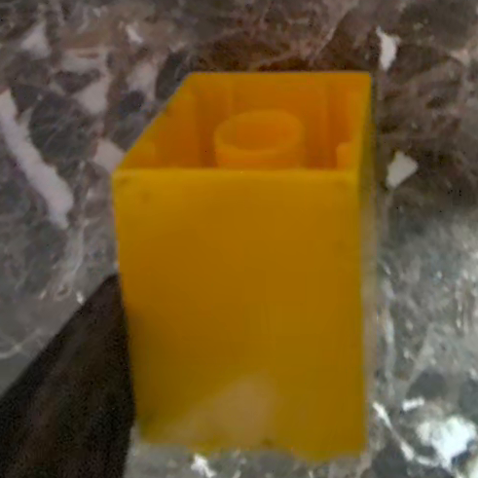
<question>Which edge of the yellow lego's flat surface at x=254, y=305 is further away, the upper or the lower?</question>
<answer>Lower</answer>
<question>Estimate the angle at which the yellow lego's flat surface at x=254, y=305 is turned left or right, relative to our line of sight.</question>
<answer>14 deg left</answer>
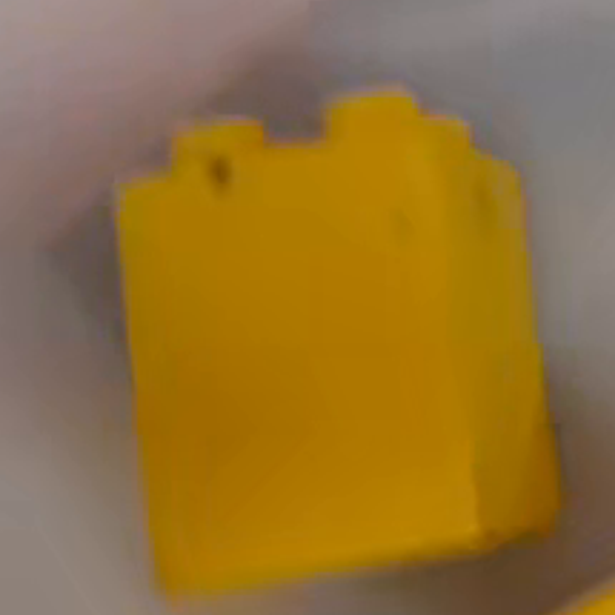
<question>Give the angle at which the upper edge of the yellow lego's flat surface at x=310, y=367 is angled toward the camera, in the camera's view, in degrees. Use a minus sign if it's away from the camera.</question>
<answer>-2</answer>
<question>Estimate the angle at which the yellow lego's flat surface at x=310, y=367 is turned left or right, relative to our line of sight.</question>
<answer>21 deg left</answer>
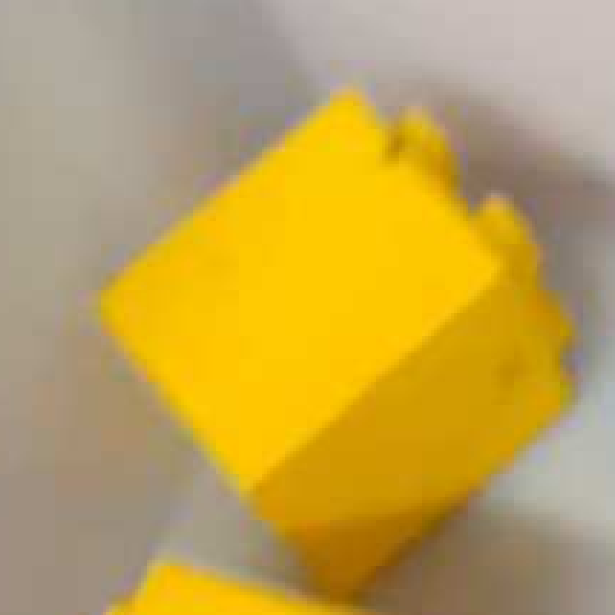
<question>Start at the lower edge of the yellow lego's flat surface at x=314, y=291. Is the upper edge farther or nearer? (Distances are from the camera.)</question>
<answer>Farther</answer>
